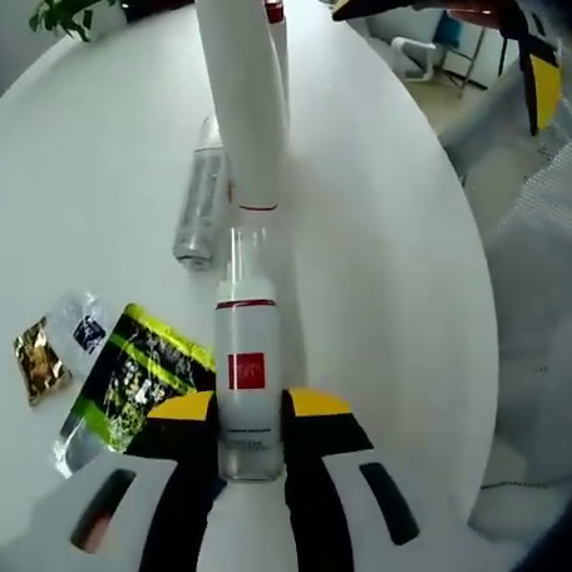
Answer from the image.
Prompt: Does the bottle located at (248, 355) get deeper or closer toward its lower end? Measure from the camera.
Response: Closer

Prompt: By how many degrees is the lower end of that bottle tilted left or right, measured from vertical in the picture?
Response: 2° right

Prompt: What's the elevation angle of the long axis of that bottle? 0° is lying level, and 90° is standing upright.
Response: 5°

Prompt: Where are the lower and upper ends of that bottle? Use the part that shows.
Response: (251, 480) and (243, 227)

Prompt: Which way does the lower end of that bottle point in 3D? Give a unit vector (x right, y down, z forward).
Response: [0.10, 0.93, -0.36]

